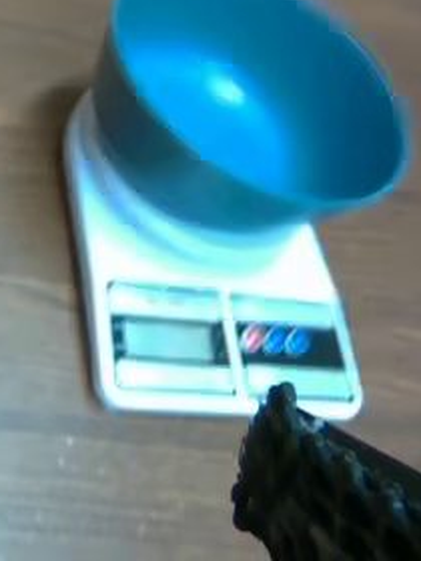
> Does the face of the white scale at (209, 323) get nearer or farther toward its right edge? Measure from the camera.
farther
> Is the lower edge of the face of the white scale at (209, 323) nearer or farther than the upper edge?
nearer
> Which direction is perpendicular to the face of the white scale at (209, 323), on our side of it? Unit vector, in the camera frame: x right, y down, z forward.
(0.56, -0.34, -0.75)
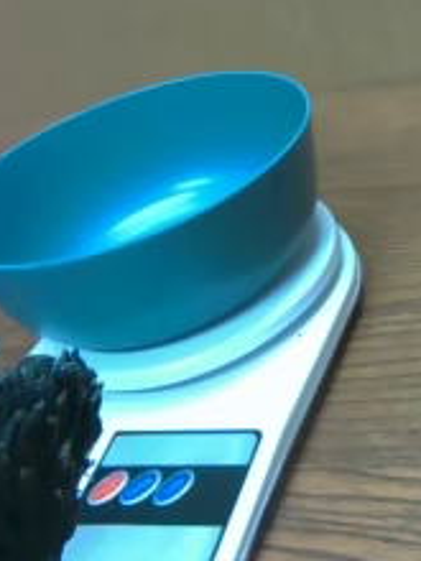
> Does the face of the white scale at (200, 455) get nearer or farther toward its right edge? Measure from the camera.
nearer
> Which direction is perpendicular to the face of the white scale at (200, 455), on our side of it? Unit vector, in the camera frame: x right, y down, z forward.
(-0.36, -0.72, -0.59)
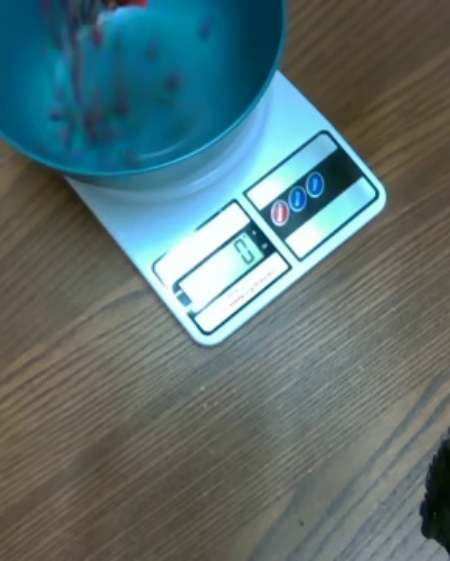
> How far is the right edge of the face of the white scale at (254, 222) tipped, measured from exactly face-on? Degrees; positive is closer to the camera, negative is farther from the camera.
-7
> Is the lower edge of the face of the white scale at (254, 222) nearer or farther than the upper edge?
nearer
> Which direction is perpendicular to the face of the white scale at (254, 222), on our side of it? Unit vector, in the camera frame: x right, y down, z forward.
(0.05, -0.12, -0.99)
